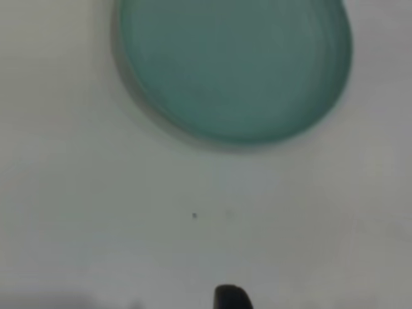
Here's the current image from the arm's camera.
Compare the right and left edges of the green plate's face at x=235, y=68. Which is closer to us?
Left
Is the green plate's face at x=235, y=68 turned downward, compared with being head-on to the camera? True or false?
False
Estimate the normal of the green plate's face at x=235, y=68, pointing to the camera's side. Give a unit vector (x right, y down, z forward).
[0.28, -0.26, -0.92]
